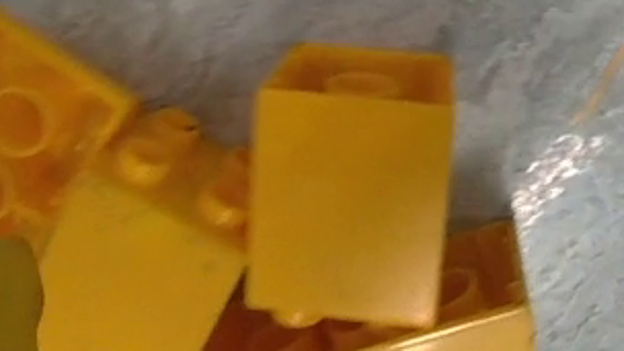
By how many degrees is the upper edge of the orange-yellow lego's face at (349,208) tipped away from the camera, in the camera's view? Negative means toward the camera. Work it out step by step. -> Normal (right, down, forward): (-0.13, 0.36, -0.92)
Result: -24
